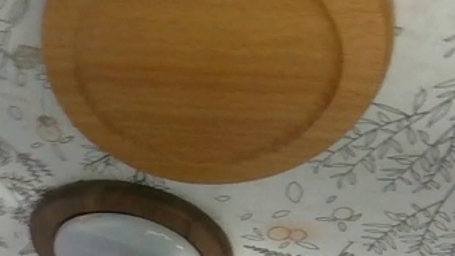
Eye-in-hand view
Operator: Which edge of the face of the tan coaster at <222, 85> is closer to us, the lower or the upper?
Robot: The upper edge.
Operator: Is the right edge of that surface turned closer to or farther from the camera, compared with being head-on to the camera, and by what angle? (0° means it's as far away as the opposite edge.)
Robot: 9 deg closer to the camera.
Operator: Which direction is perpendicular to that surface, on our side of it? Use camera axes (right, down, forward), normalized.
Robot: [-0.12, 0.69, -0.71]
